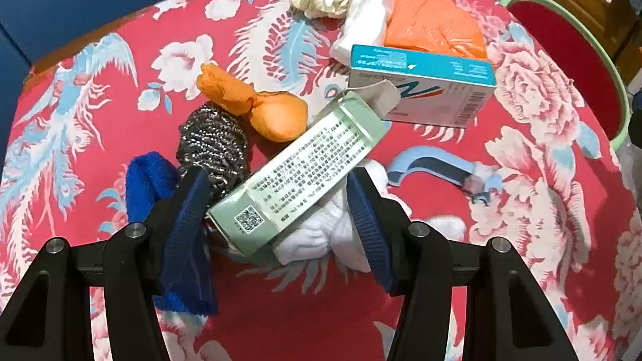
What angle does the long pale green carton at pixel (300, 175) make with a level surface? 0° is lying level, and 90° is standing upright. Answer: 1°.
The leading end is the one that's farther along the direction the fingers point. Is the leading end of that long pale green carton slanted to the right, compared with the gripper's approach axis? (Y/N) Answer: Y
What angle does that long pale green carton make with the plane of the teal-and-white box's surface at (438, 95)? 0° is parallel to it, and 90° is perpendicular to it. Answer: 51°.
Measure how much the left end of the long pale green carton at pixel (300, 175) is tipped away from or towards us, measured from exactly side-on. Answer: Towards us by 13°.
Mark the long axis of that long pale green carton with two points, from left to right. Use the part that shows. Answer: (224, 236) and (373, 110)
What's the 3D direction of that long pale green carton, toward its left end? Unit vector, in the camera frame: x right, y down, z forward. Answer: x=-0.72, y=0.65, z=-0.24
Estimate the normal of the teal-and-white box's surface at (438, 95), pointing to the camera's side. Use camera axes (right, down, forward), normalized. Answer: x=-0.14, y=0.93, z=-0.33
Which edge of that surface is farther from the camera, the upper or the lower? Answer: The lower edge.
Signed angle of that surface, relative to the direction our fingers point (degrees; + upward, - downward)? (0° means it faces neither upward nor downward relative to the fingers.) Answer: -40
